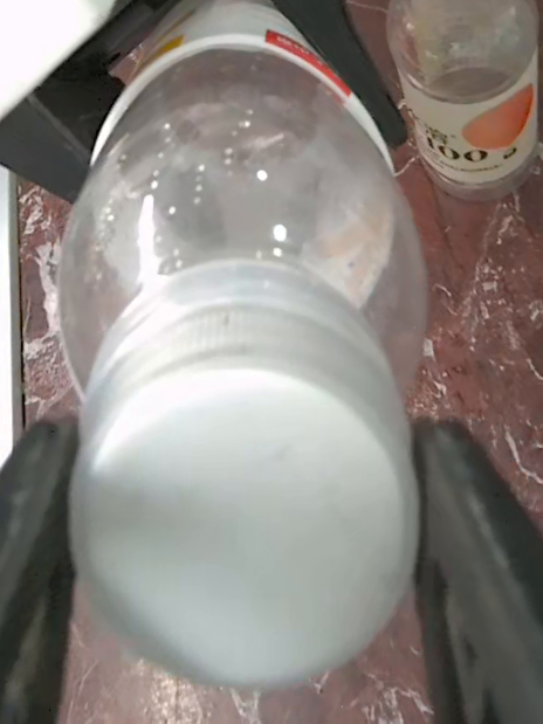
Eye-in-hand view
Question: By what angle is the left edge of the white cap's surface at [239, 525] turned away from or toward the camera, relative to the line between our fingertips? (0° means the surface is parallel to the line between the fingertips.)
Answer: 0 degrees

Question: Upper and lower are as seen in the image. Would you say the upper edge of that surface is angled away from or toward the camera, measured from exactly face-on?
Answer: Toward

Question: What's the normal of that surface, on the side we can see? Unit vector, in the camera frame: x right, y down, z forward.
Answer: x=0.02, y=0.51, z=-0.86

